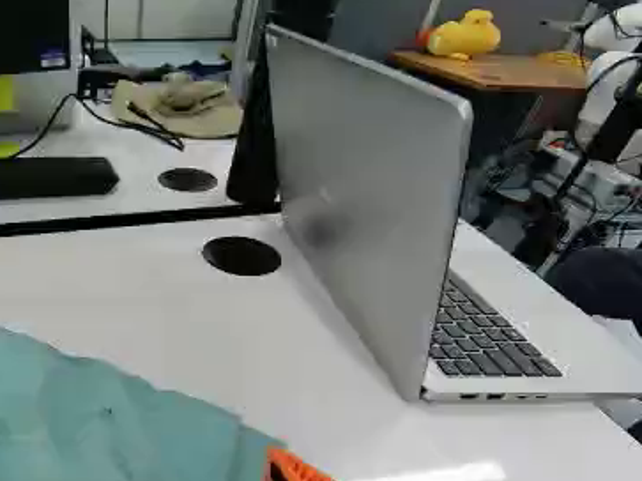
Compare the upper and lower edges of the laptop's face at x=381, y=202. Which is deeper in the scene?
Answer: Lower
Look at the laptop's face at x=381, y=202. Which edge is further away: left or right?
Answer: Left
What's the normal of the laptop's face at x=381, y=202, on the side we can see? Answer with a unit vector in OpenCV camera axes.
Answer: x=-0.92, y=0.27, z=-0.29
